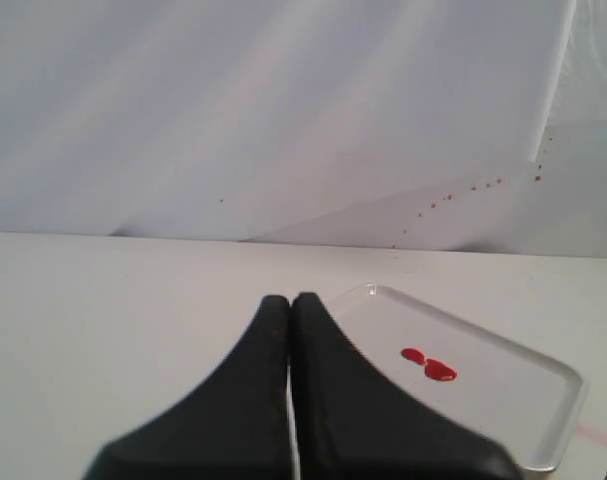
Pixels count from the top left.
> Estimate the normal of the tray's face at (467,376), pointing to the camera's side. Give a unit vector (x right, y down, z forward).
(0.14, -0.91, -0.39)
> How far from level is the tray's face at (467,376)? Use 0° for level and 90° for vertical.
1 degree
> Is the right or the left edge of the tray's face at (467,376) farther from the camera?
the right edge
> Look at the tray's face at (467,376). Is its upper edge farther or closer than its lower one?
farther
